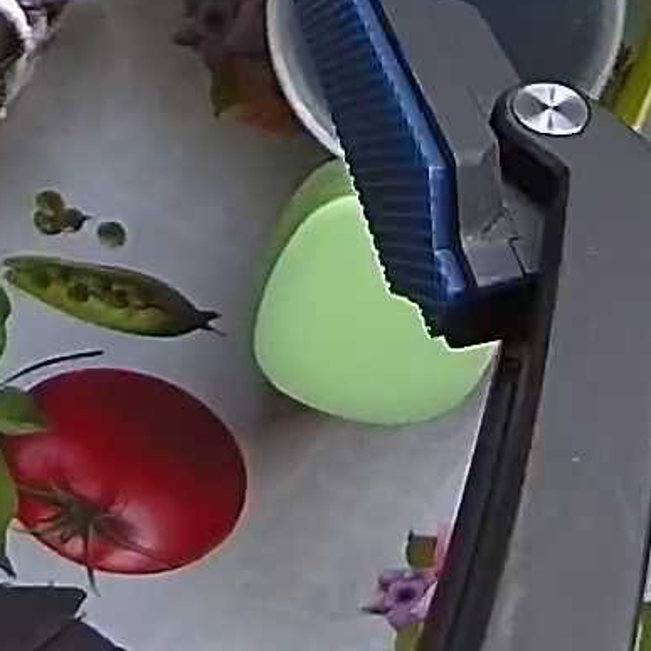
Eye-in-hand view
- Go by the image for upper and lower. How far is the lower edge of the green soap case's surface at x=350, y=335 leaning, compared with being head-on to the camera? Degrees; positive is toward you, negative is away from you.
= -18
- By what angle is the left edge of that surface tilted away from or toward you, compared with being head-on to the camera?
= away from me by 3°
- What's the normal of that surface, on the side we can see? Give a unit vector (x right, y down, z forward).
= [-0.07, 0.29, -0.95]
